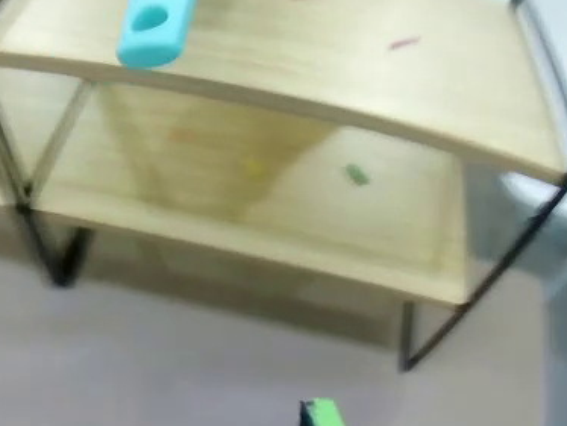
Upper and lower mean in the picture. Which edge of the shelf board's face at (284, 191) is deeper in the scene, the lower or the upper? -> upper
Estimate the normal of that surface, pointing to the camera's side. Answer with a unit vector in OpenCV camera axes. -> x=0.15, y=-0.53, z=-0.83
